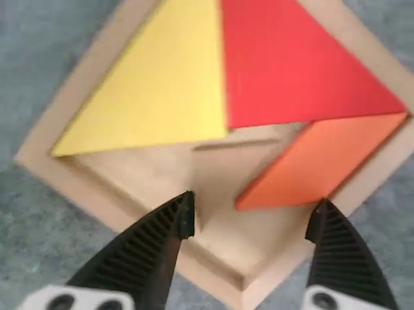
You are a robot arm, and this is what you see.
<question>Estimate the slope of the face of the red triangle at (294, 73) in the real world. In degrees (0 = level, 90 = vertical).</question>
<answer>3°.</answer>
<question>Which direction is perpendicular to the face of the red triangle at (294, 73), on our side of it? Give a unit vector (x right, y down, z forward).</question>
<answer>(-0.06, 0.20, -0.98)</answer>
